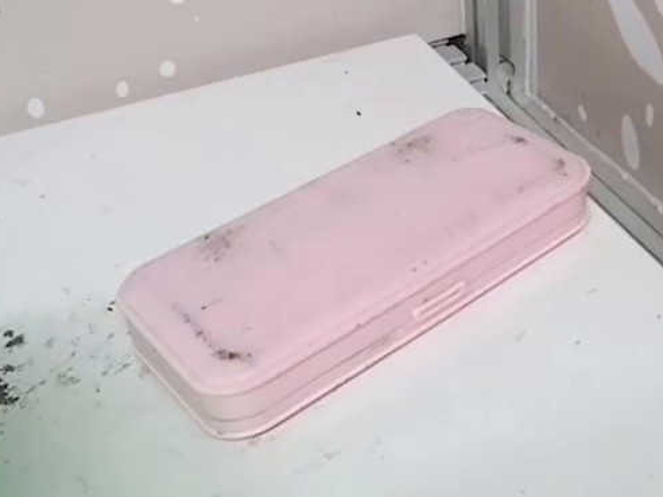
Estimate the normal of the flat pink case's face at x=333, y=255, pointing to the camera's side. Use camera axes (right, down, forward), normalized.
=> x=-0.12, y=-0.81, z=-0.58
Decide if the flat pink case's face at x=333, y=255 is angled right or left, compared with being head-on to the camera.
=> left
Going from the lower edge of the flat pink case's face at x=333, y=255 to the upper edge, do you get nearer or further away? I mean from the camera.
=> further away
